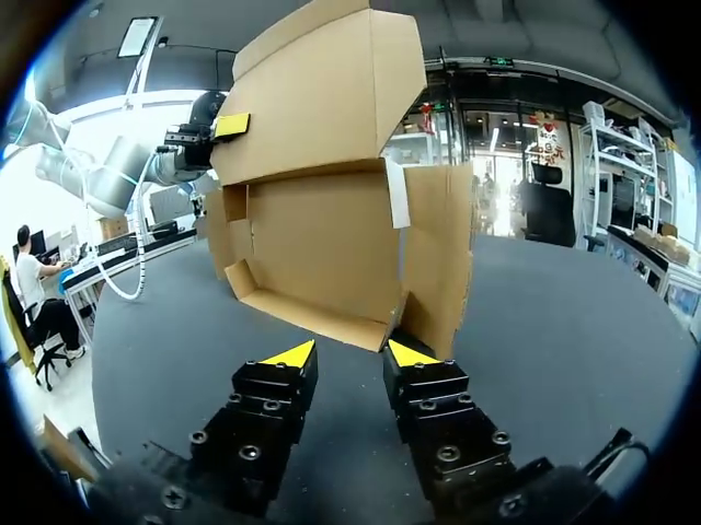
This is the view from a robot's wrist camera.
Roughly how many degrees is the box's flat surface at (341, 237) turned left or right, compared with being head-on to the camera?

36 degrees left

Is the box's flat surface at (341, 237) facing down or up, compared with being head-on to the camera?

down

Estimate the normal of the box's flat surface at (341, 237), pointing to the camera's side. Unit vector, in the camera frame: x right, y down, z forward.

x=-0.54, y=0.29, z=-0.79

